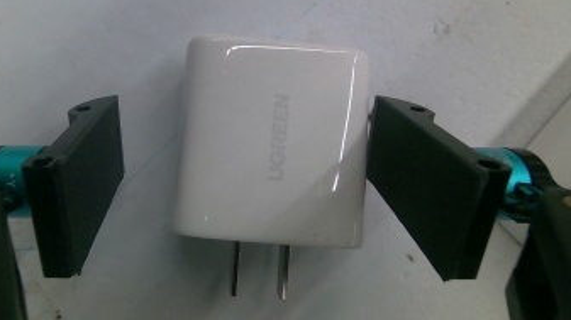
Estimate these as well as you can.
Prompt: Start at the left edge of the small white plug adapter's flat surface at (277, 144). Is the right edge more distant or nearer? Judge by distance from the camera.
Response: more distant

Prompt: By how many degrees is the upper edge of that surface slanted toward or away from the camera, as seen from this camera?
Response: away by 2°

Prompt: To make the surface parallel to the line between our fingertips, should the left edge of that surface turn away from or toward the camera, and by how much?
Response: turn it away from the camera by 2°

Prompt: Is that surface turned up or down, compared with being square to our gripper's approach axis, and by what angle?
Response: up by 24°

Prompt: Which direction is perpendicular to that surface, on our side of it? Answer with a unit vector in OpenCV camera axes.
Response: (0.22, 0.00, -0.98)

